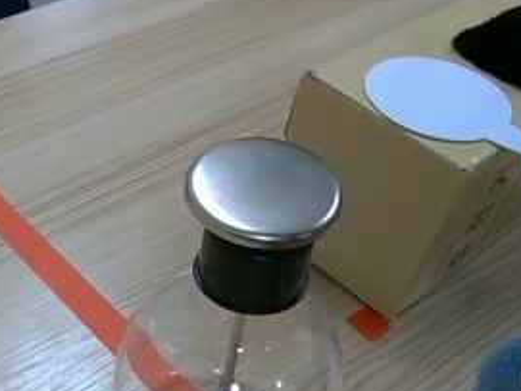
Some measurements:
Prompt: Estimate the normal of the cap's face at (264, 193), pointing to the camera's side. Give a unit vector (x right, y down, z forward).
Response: [0.12, -0.70, -0.71]

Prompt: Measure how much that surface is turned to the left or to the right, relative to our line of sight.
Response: 10 degrees to the right

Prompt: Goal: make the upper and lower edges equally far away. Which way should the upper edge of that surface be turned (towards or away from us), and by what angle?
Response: Turn it 45 degrees towards us

